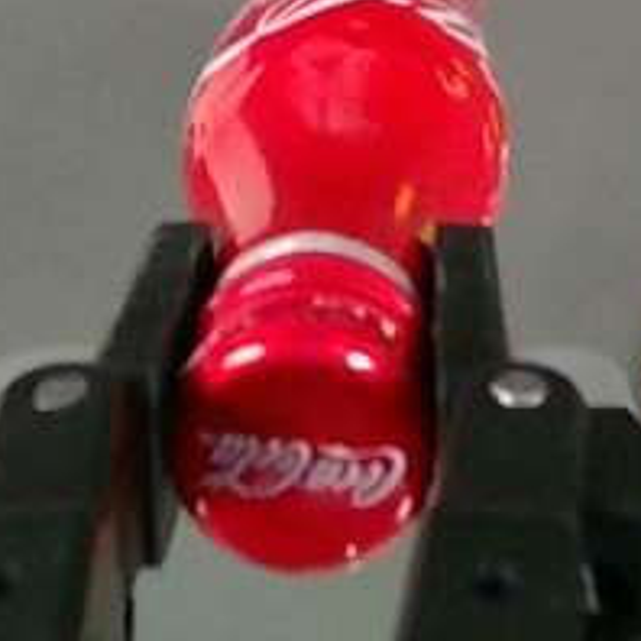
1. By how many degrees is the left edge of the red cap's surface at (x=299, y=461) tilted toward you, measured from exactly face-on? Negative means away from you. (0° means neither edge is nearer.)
-4
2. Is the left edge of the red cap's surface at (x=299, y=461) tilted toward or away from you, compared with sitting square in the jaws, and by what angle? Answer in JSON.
{"direction": "toward", "degrees": 1}
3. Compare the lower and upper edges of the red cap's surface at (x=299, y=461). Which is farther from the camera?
lower
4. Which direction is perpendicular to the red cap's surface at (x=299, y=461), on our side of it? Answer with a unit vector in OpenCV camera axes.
x=-0.04, y=0.45, z=-0.89
